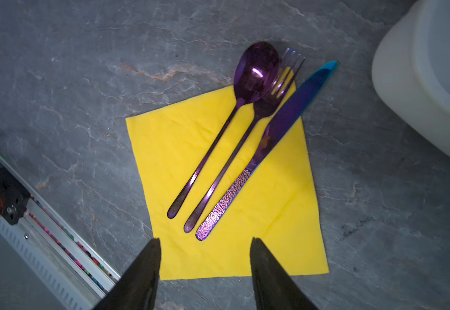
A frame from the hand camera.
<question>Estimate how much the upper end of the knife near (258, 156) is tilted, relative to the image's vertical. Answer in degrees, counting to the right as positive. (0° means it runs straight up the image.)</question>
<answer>36</answer>
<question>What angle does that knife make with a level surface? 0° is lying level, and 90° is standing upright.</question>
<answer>0°</answer>
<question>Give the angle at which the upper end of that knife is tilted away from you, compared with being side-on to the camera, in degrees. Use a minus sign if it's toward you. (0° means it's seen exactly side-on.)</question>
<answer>-8</answer>
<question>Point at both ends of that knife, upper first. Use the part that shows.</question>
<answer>(329, 57) and (198, 239)</answer>
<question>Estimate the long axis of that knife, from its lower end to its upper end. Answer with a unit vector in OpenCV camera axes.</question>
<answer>x=0.57, y=-0.80, z=-0.20</answer>
